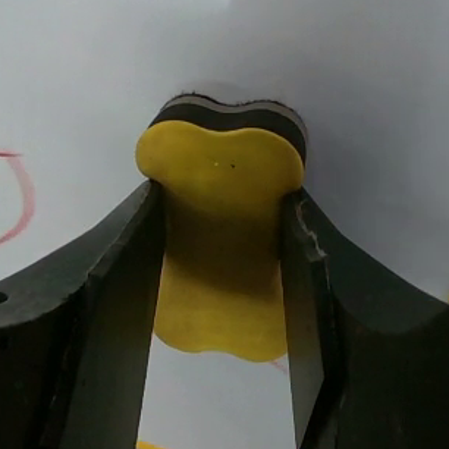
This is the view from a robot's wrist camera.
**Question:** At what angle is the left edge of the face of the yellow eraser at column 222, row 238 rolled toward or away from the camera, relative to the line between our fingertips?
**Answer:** Away from the camera by 8 degrees

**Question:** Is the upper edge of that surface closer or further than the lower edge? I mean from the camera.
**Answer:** Closer

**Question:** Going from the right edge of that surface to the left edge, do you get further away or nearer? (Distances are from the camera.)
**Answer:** Further away

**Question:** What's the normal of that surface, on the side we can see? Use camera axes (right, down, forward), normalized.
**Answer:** (-0.18, 0.57, -0.80)

